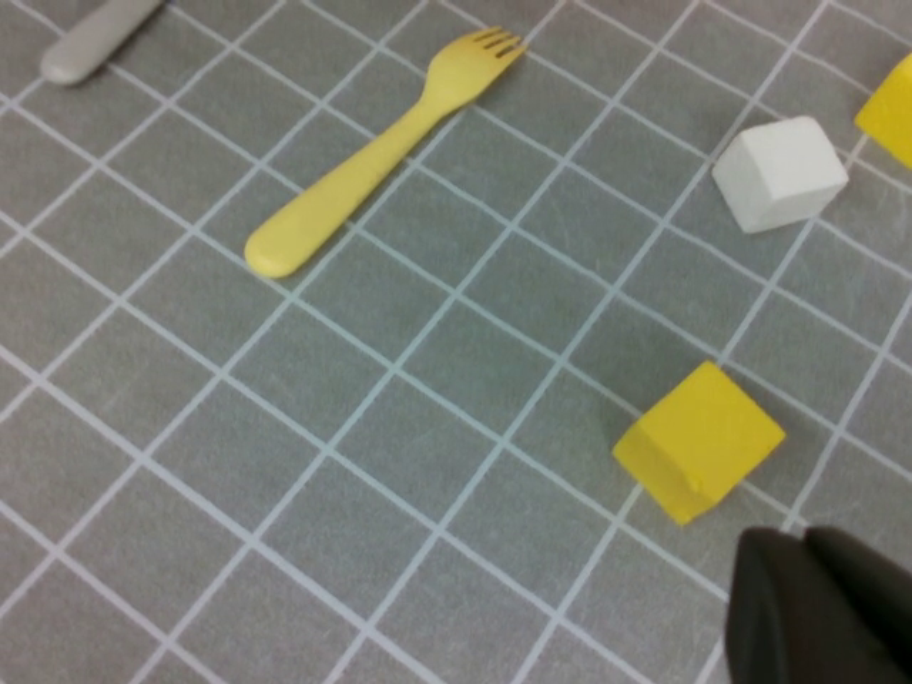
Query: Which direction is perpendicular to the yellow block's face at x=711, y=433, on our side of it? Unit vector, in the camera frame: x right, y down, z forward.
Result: [0.08, -0.39, -0.92]
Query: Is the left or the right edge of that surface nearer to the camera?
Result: the left edge
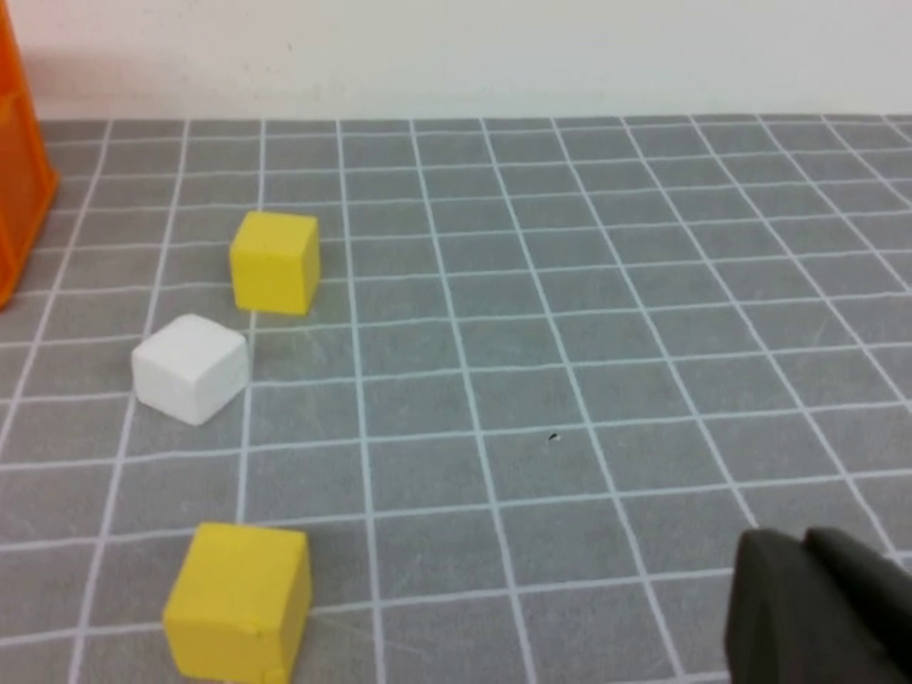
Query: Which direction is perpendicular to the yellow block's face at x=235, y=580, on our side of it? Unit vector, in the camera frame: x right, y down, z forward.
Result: [0.06, -0.76, -0.65]
